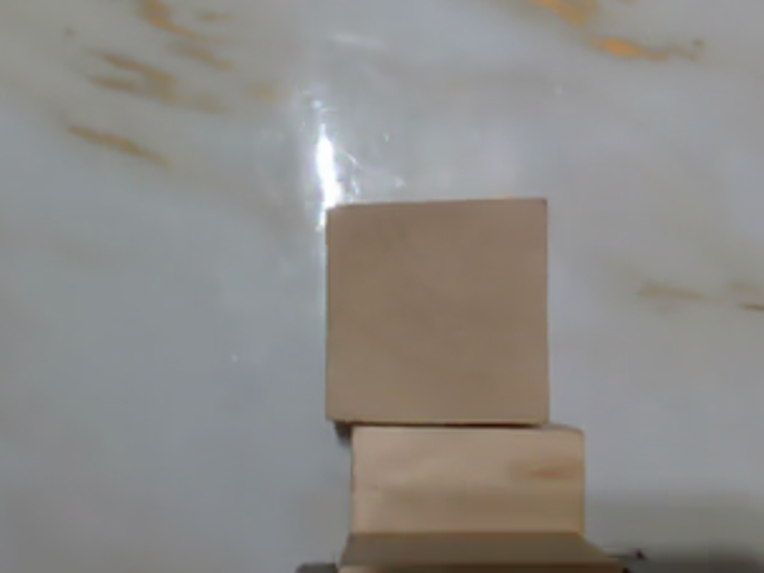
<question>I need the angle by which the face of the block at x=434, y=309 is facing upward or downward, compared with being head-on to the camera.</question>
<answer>upward by 4°</answer>
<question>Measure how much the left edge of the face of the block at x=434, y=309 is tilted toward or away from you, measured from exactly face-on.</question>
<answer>toward me by 3°</answer>
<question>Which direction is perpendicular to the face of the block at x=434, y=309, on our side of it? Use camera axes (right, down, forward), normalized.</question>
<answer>(0.01, -0.08, -1.00)</answer>
